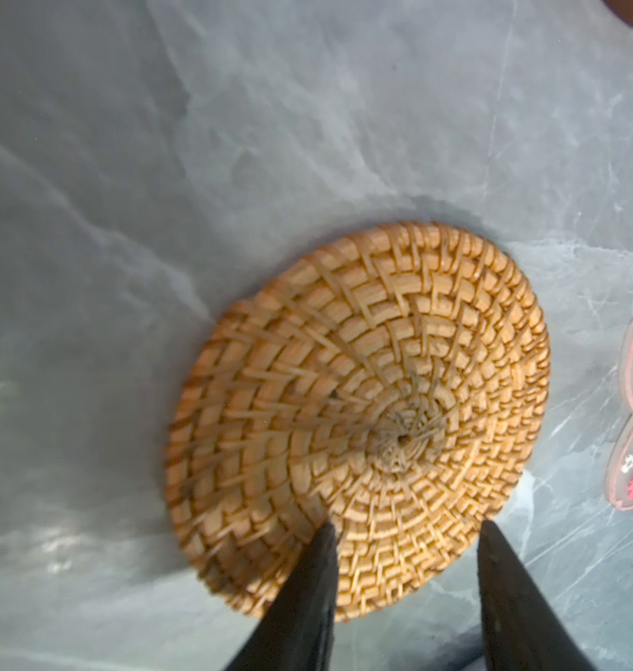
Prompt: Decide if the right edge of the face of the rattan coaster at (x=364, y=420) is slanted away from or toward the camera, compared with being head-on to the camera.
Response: away from the camera

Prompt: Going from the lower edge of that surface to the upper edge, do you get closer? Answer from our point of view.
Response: yes

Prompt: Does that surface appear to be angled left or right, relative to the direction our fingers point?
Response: right

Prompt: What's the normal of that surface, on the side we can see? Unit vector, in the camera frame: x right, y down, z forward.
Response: [0.23, 0.28, -0.93]

